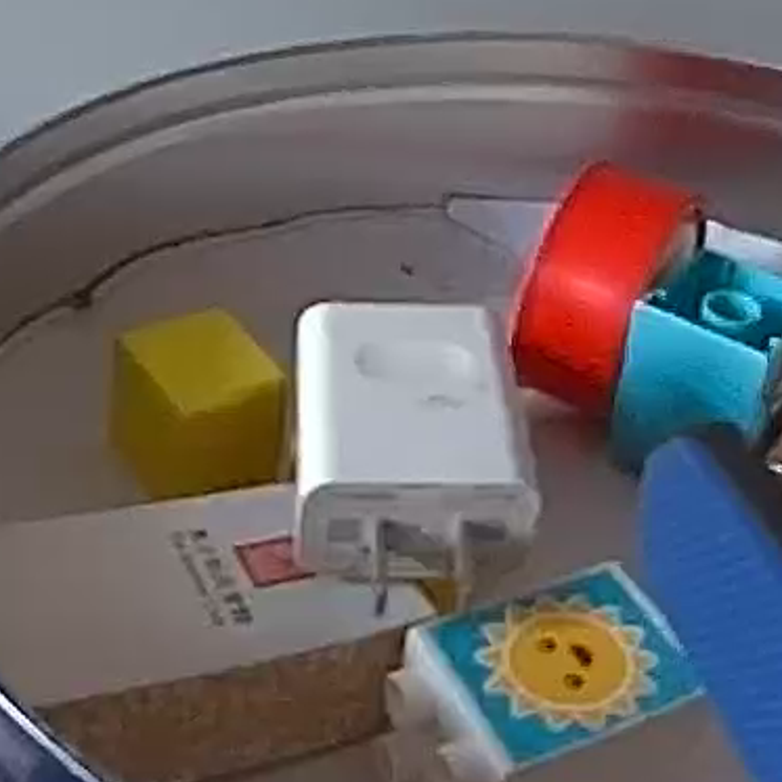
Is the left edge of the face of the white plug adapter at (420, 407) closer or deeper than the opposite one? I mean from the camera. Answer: closer
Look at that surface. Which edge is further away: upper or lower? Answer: upper
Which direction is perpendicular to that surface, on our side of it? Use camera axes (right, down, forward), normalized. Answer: [0.10, -0.76, -0.64]
